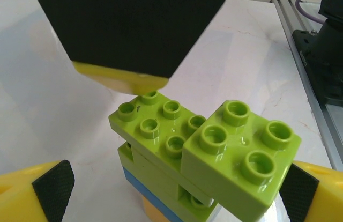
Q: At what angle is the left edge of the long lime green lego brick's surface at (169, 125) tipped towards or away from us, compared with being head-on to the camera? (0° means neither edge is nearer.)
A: away by 5 degrees
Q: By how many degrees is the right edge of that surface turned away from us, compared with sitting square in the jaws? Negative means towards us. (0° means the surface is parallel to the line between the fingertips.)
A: -2
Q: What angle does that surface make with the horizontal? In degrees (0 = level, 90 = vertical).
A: 7 degrees
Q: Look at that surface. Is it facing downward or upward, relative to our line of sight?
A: up
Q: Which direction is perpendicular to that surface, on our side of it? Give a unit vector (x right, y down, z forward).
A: x=-0.06, y=-0.63, z=-0.77
